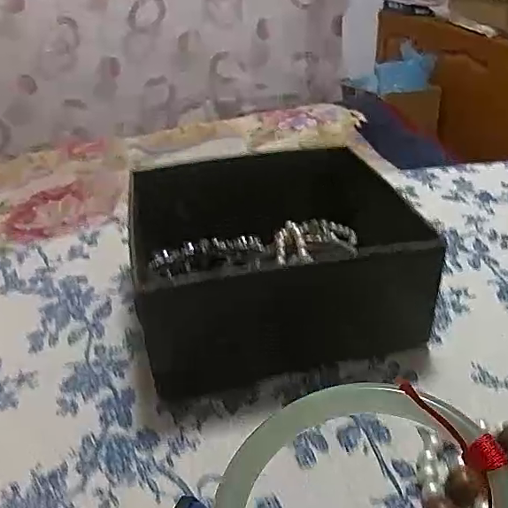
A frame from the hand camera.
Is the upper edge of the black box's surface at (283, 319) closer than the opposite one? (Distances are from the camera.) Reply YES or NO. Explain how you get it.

Normal (right, down, forward): x=0.21, y=0.50, z=-0.84
Result: YES

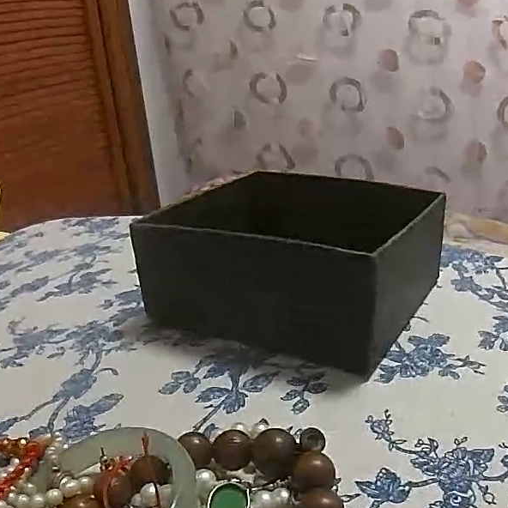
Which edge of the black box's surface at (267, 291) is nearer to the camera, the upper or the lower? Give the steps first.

Normal (right, down, forward): x=-0.51, y=0.36, z=-0.78
Result: the upper edge

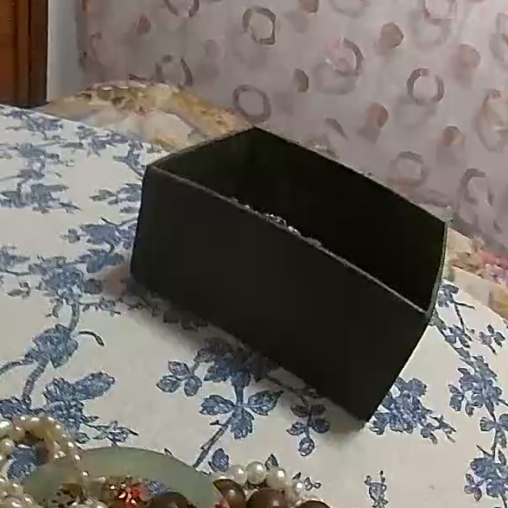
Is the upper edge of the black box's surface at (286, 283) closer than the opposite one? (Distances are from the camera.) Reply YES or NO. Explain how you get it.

Normal (right, down, forward): x=-0.39, y=0.36, z=-0.85
Result: YES

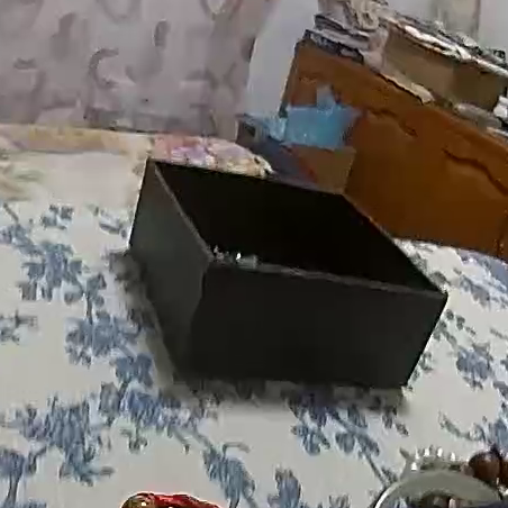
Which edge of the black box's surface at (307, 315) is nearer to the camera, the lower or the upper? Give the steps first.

Normal (right, down, forward): x=0.31, y=0.48, z=-0.82
Result: the upper edge

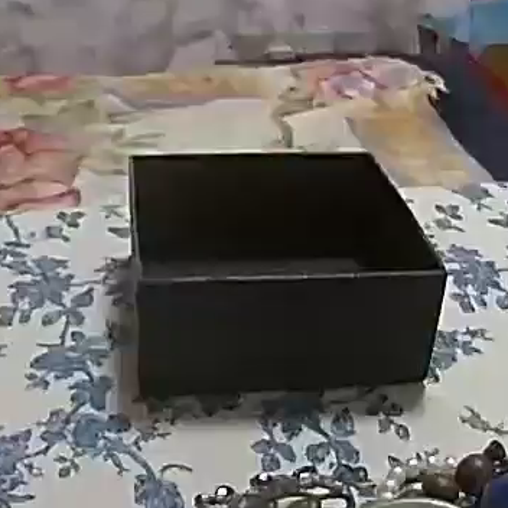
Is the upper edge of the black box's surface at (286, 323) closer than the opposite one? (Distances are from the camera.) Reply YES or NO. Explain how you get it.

Normal (right, down, forward): x=0.13, y=0.49, z=-0.86
Result: YES

